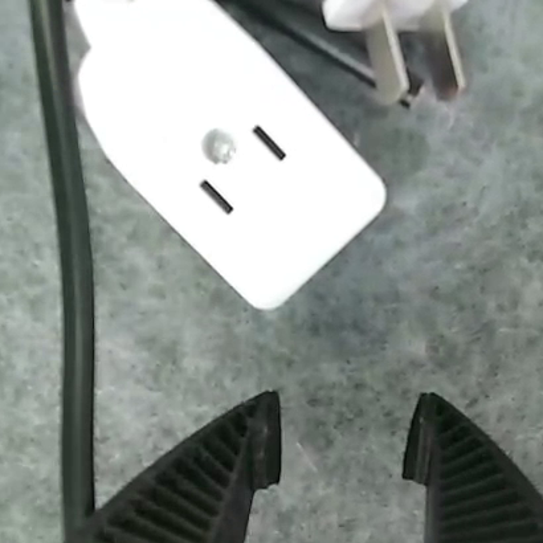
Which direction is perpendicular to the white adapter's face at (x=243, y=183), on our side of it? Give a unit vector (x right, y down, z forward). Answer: [-0.07, 0.15, -0.99]
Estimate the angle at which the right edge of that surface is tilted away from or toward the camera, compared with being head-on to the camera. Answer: Toward by 7 degrees
